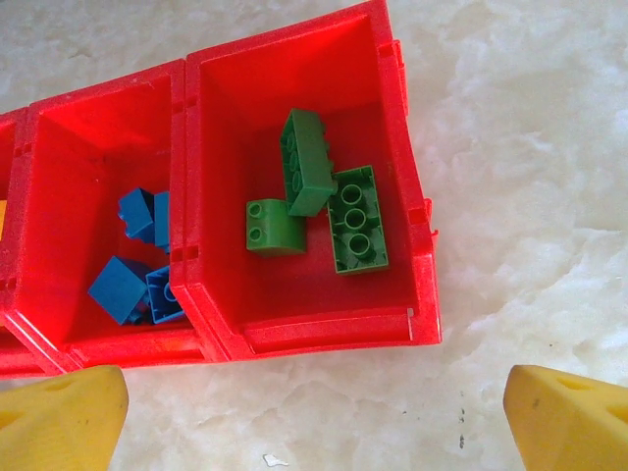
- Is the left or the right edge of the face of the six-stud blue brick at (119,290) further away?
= The left edge.
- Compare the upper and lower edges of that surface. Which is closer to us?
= The lower edge.
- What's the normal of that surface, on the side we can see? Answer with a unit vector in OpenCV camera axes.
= [-0.24, -0.22, -0.94]
